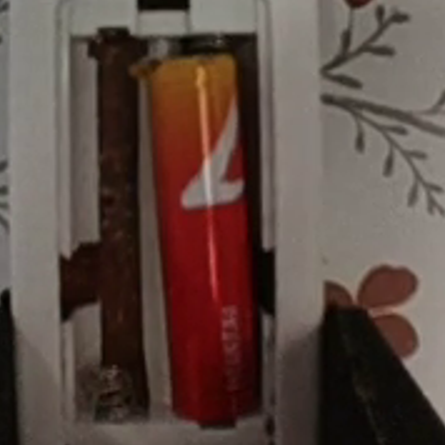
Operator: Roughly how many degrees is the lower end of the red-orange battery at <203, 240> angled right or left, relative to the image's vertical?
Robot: 5 deg right.
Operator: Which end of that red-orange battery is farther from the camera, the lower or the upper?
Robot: The lower end.
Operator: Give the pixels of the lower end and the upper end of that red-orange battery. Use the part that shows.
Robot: <221, 424> and <186, 56>
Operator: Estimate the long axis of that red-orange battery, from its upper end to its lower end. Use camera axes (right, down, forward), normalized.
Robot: [0.09, 0.98, 0.20]
